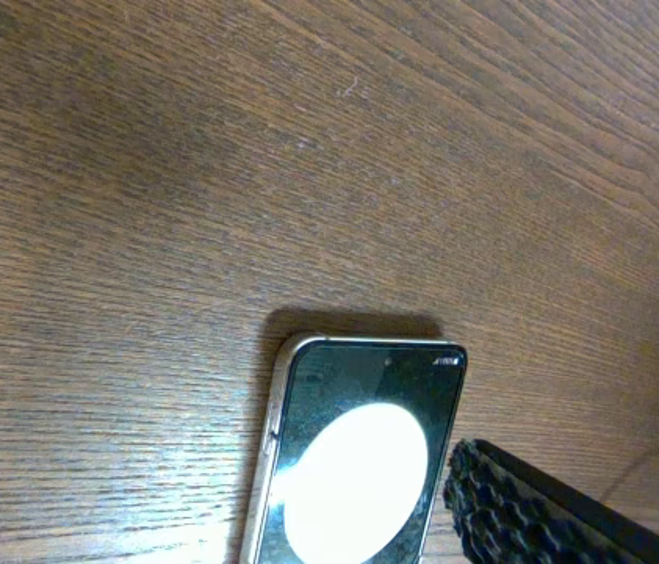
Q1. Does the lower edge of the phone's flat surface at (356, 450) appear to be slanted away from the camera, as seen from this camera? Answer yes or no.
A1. Yes

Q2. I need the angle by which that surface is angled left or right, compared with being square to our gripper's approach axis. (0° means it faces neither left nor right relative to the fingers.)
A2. Right by 25°

